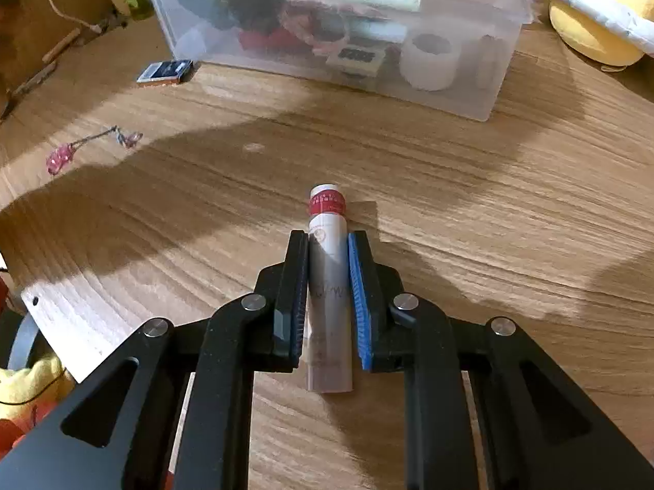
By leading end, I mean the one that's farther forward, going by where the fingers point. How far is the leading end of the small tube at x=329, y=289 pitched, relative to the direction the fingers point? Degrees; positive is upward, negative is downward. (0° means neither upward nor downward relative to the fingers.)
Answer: 45
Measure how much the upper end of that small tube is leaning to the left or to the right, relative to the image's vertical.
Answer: 0 degrees
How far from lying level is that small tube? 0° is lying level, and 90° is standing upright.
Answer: 10 degrees
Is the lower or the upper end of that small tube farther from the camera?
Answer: the upper end
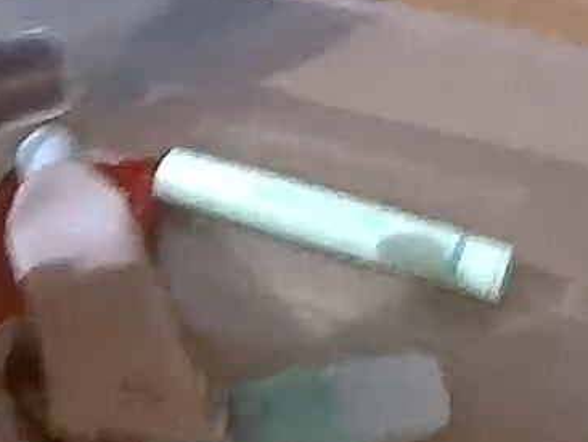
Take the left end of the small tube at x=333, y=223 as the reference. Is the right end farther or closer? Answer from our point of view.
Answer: closer
